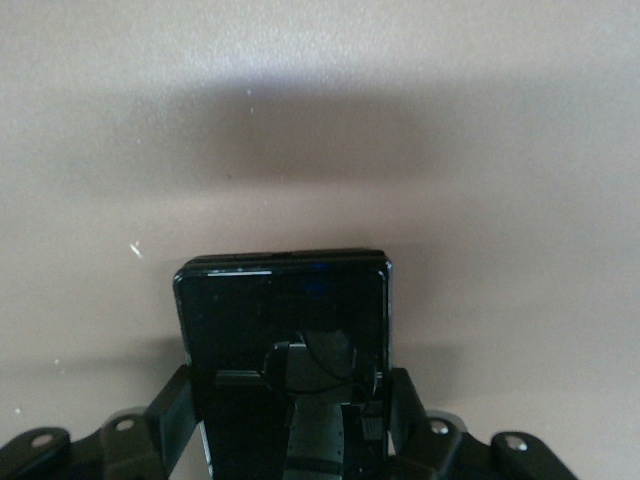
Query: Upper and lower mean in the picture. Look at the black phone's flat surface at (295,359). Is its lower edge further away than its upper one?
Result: yes
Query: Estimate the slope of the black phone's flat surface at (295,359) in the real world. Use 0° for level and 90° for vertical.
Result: 8°
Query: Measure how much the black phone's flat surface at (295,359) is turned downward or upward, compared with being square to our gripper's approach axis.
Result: downward by 5°
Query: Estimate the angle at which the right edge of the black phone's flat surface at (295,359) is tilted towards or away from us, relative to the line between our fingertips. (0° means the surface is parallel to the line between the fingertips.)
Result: towards us by 3°
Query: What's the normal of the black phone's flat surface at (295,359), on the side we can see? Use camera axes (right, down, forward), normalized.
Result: x=-0.05, y=0.20, z=-0.98
